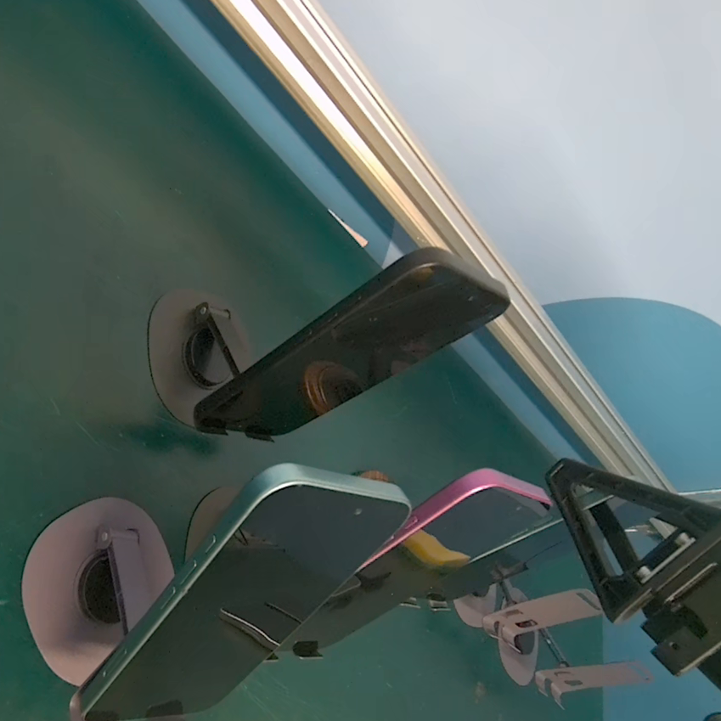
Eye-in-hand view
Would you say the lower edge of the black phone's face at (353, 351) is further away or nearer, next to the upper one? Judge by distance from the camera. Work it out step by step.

Normal (right, down, forward): x=0.23, y=0.87, z=-0.43
Result: further away

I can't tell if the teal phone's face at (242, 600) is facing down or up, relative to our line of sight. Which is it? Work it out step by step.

Normal (right, down, forward): x=0.46, y=0.62, z=-0.64
Result: down

